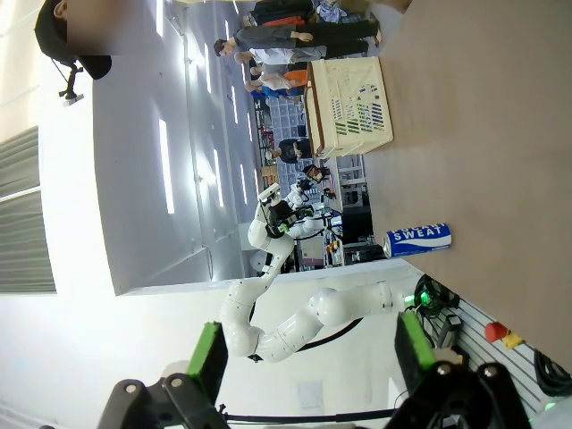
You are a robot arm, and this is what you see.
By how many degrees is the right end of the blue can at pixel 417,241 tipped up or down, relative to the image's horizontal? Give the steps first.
Ends: right 450,234; left 383,248
Result: up by 12 degrees
